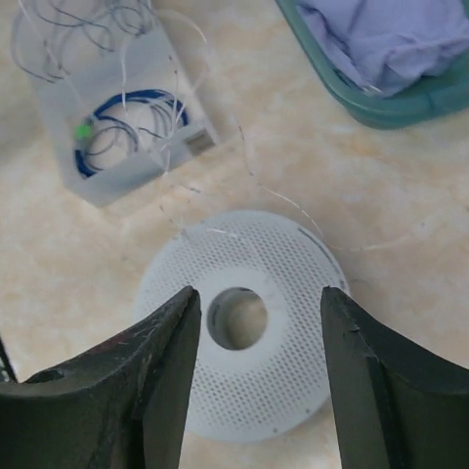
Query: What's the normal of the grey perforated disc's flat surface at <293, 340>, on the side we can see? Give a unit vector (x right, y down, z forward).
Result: x=-0.26, y=-0.30, z=-0.92
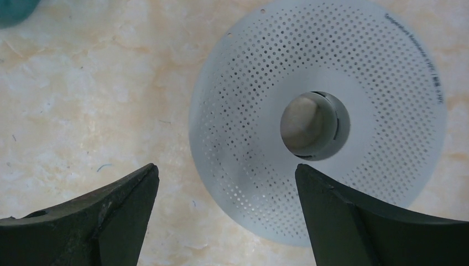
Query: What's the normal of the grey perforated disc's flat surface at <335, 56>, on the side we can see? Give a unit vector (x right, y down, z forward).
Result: x=-0.03, y=0.11, z=-0.99
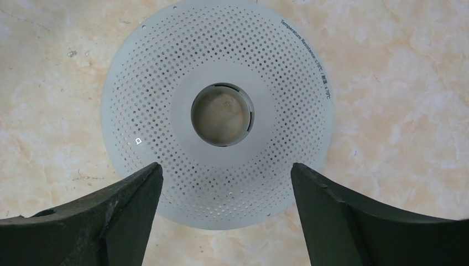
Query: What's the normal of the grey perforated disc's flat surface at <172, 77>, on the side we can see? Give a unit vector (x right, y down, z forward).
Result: x=0.12, y=0.03, z=-0.99
